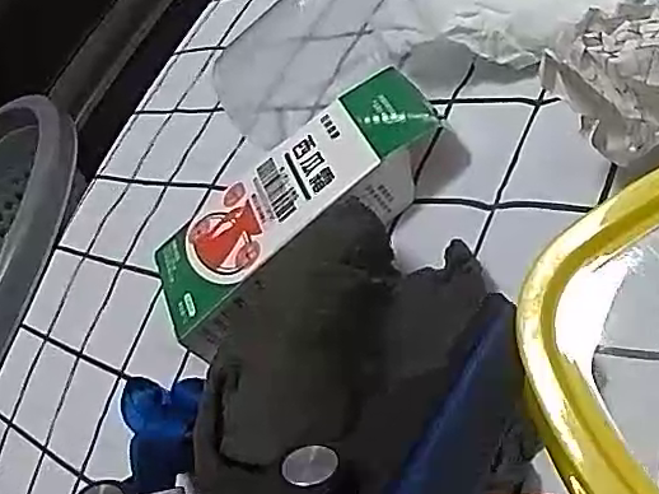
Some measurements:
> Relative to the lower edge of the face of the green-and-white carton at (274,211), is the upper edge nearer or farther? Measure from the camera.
Farther.
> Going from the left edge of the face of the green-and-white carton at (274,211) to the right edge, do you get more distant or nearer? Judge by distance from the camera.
Nearer.
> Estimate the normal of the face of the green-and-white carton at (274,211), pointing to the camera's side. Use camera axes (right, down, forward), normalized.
(-0.54, -0.55, -0.63)
